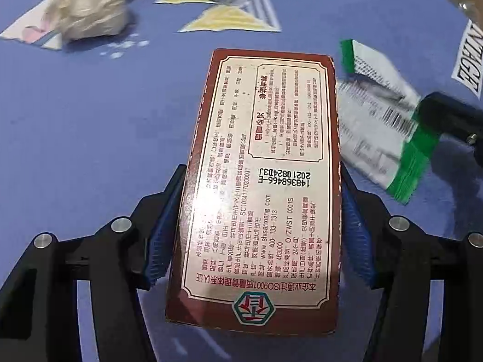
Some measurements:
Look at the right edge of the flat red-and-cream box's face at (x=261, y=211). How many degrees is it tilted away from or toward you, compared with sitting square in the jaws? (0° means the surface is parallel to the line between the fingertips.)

0 degrees

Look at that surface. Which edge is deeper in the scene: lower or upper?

the upper edge

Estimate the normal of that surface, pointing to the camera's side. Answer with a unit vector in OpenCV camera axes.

x=-0.05, y=-0.29, z=-0.96

